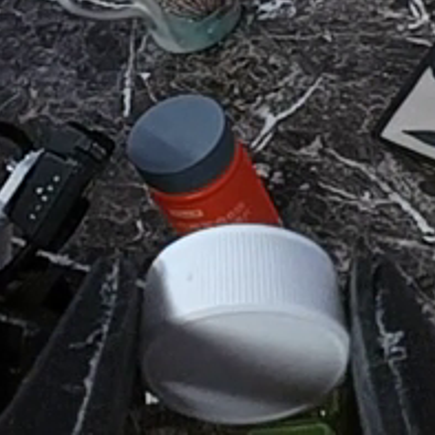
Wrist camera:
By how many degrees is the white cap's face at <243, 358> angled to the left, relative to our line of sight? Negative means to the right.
-2
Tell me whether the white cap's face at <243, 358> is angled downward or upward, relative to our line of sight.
down
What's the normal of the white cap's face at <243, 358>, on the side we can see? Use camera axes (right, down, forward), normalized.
(-0.01, 0.62, -0.78)
